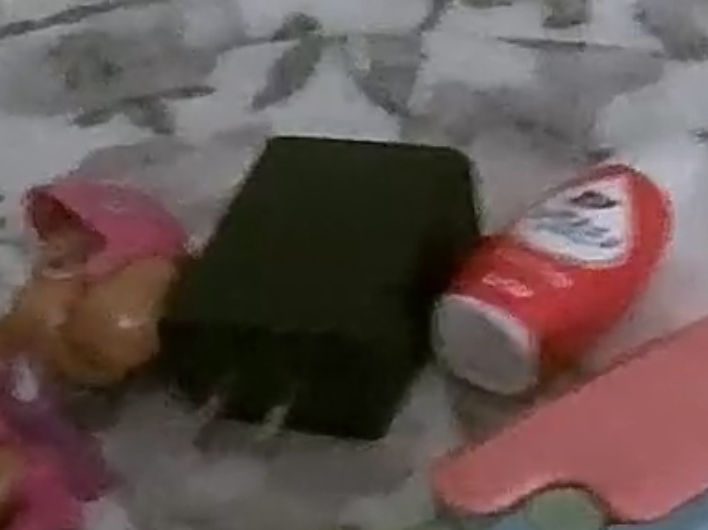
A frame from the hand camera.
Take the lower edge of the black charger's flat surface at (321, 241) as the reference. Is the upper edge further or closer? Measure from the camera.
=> Further
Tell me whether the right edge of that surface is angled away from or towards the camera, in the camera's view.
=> Towards
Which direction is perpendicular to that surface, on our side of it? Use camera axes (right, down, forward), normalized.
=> [-0.18, -0.70, -0.69]
